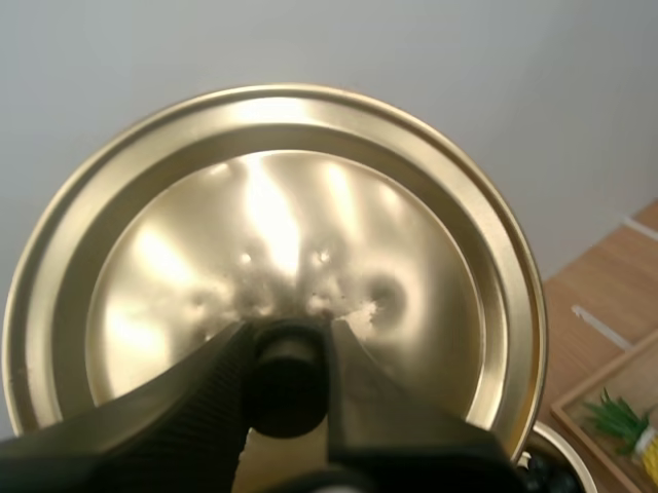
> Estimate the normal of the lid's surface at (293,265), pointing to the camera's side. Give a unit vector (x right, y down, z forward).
[0.03, 0.04, -1.00]
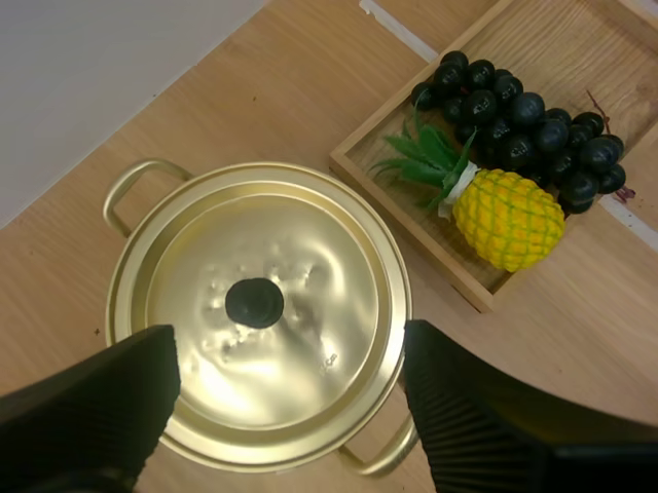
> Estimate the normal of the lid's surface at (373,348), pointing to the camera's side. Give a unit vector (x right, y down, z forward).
[-0.05, -0.21, -0.98]
